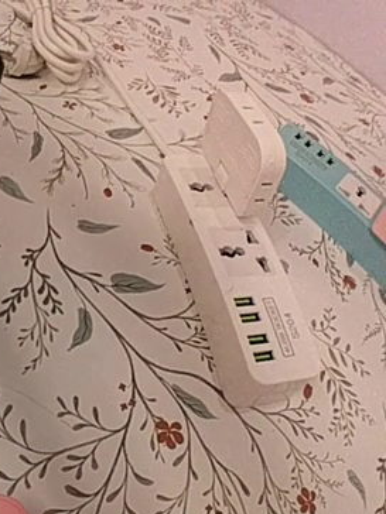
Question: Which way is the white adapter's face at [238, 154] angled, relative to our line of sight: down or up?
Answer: Down.

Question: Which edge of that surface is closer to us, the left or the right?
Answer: Right.

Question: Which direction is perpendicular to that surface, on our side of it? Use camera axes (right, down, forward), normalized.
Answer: [-0.91, 0.13, -0.39]

